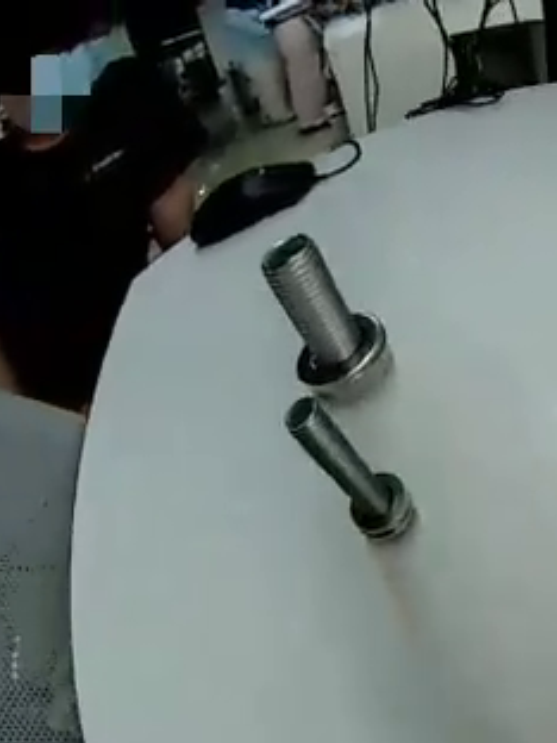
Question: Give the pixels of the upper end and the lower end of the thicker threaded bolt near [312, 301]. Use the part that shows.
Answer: [281, 241] and [346, 361]

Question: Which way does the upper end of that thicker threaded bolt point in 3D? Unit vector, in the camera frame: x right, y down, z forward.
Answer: x=-0.51, y=-0.65, z=-0.56

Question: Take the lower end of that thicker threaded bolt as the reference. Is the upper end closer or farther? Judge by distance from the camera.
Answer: Closer.

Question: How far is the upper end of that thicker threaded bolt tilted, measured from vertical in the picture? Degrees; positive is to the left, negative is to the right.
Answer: 29

